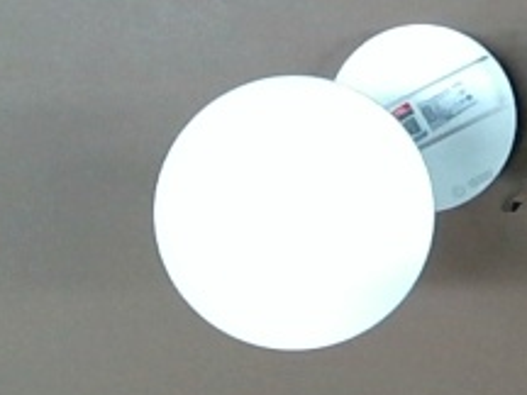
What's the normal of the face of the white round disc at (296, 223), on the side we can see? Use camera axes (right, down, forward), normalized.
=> (-0.11, 0.14, -0.98)
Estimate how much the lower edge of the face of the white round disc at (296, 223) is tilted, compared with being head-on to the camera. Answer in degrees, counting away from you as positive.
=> 10
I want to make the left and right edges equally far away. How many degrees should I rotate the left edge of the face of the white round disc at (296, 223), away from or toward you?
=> turn it 5 deg toward me
